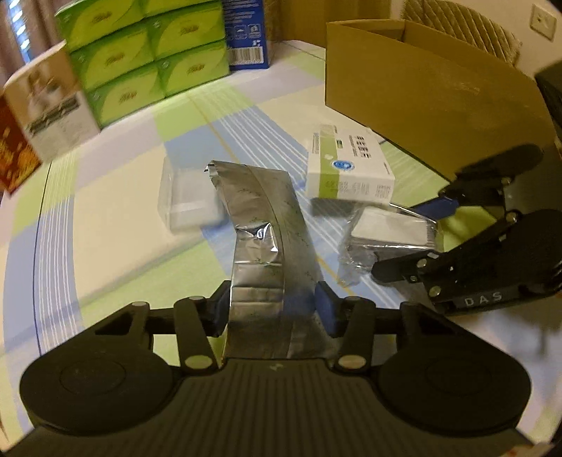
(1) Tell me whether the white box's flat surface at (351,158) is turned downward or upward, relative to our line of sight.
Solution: up
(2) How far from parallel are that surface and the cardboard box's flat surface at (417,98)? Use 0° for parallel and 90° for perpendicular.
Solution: 83°
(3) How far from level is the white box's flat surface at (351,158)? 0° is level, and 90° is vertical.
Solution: 9°
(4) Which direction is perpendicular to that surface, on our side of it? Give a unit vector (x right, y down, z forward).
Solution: (-0.04, -0.68, -0.73)
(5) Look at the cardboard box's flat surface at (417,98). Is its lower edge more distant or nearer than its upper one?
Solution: more distant
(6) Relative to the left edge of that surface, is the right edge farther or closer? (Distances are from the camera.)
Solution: closer
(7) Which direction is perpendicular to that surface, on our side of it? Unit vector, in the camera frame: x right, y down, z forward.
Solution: (-0.78, 0.56, -0.30)
